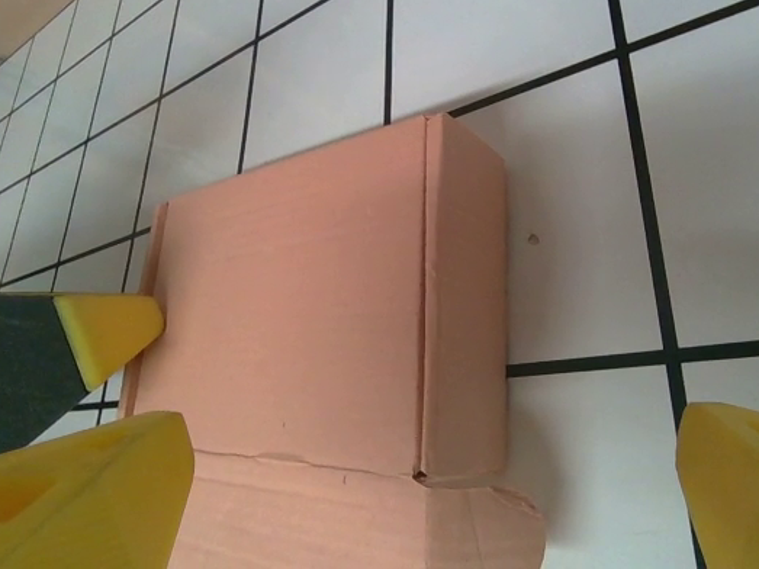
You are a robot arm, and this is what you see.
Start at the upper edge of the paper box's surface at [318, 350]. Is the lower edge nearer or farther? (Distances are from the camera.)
Nearer
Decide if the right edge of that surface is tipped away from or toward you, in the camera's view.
Toward
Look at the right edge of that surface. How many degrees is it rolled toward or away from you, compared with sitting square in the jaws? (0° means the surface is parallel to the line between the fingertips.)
35 degrees toward
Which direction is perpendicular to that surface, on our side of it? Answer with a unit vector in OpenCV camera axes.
[-0.65, -0.20, -0.74]
